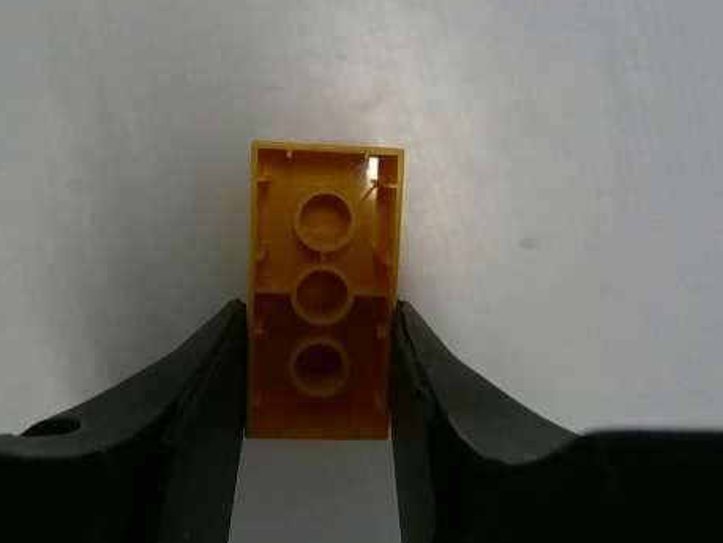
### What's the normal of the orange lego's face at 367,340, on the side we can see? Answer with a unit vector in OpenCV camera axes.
x=0.09, y=0.10, z=-0.99

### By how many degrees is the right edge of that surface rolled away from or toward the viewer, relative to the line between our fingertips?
4 deg away from the viewer.

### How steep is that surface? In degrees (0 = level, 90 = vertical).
3 deg.

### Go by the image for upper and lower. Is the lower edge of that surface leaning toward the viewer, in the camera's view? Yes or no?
No.

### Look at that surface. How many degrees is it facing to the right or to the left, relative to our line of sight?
6 deg to the right.

